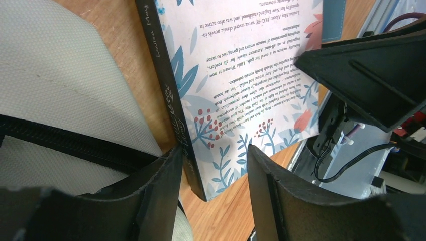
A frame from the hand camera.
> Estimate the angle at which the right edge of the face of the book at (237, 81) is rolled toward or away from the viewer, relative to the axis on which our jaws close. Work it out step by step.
Normal (right, down, forward): (0.57, 0.26, -0.78)
Line between the fingertips: (1.00, 0.01, -0.01)
Result: 35 degrees away from the viewer
